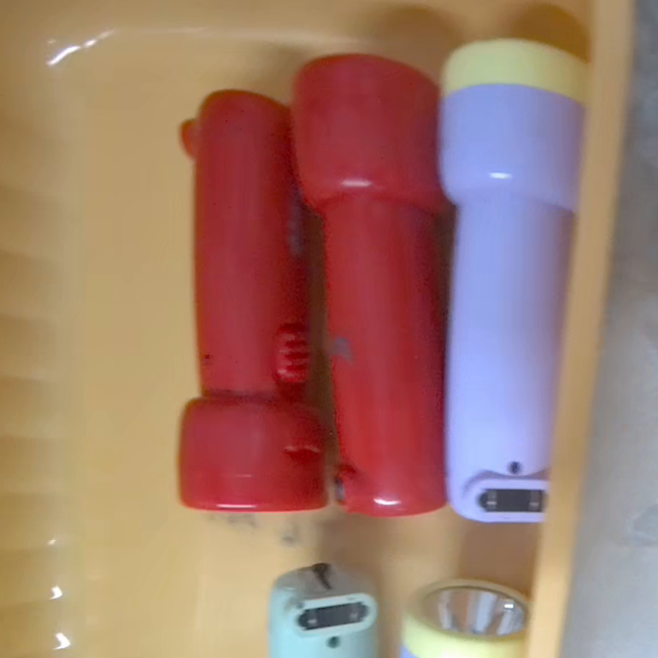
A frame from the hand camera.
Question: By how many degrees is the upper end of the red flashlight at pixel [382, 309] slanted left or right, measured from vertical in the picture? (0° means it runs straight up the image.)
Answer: left by 3°

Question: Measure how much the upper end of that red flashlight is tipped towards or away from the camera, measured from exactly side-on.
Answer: away by 6°

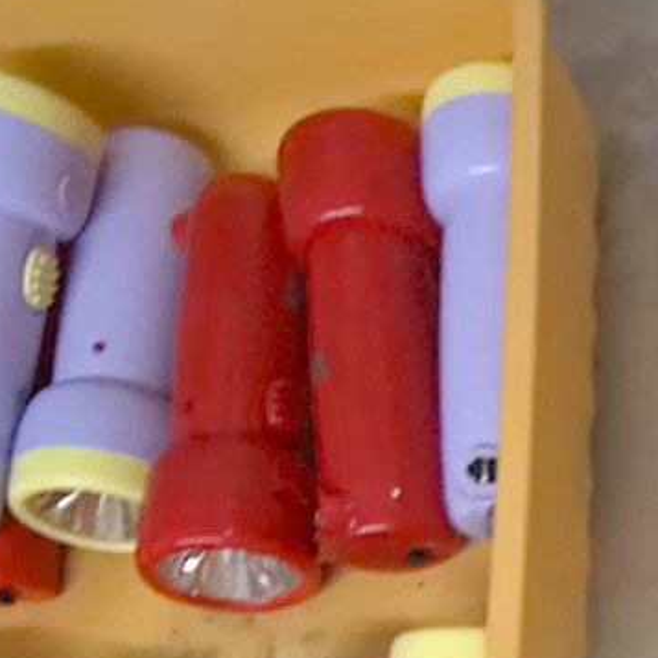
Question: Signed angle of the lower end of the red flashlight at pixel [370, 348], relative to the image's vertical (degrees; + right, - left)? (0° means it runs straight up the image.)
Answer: 3

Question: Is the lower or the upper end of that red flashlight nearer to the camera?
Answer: lower

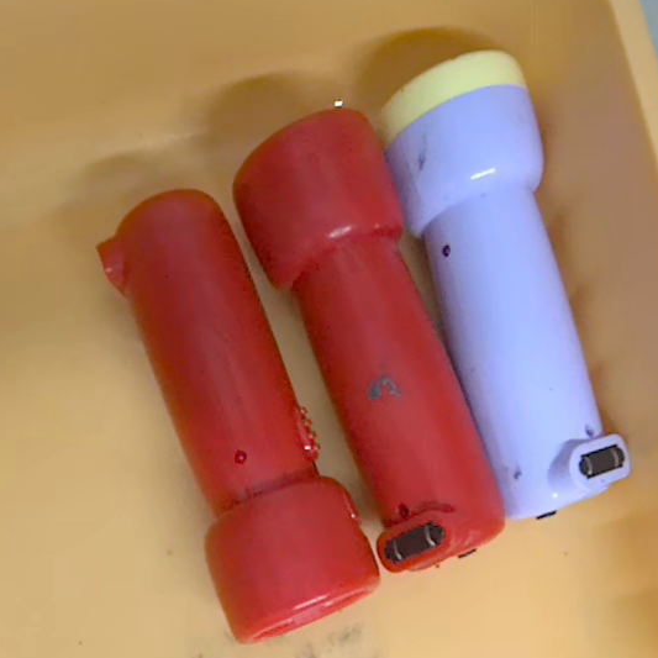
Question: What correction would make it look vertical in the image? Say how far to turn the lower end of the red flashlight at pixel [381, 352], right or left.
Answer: turn it left by 22°

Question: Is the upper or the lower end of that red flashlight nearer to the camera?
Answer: lower

